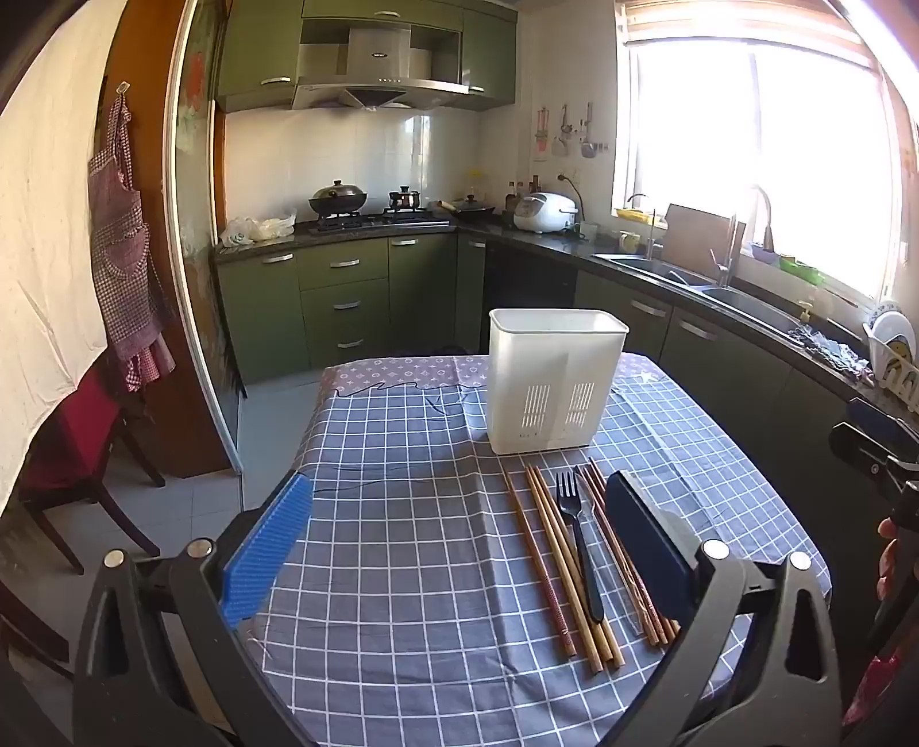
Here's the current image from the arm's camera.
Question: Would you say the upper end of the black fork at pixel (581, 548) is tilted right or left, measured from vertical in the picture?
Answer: left

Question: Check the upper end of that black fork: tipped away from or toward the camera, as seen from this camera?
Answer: away

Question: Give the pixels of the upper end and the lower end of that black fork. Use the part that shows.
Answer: (560, 473) and (599, 622)

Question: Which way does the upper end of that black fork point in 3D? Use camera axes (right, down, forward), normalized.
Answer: [0.00, -0.48, 0.88]

